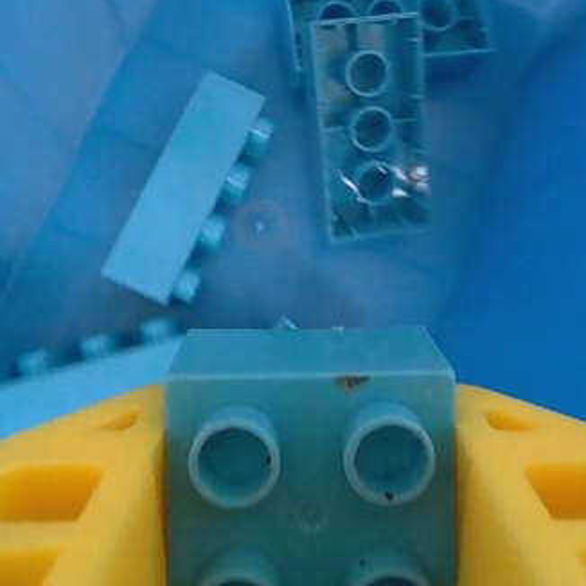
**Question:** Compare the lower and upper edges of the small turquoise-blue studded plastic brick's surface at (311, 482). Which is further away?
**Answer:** lower

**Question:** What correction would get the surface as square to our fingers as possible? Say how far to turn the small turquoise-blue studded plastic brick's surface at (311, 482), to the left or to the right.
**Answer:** turn it left by 1°

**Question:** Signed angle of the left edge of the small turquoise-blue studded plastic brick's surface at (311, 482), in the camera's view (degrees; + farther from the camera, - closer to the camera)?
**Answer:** -1

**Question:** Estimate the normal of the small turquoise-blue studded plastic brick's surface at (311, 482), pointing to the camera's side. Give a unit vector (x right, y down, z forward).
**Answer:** (-0.01, 0.21, -0.98)

